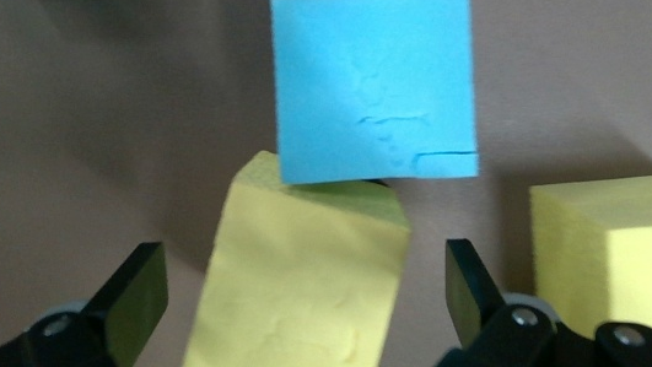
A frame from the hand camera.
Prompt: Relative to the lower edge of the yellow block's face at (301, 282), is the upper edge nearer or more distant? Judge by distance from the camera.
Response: nearer

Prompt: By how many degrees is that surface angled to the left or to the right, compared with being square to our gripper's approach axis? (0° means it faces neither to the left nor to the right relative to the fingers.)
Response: 0°

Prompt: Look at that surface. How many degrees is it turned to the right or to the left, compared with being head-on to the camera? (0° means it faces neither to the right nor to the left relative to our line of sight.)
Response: left by 3°

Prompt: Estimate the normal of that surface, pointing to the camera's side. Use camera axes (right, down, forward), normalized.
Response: (-0.01, 0.21, -0.98)

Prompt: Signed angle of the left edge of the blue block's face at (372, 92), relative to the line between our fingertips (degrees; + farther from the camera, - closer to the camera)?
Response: 1

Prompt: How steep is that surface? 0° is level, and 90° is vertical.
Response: 0°

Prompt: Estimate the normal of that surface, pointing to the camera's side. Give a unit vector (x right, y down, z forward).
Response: (-0.03, 0.22, -0.97)

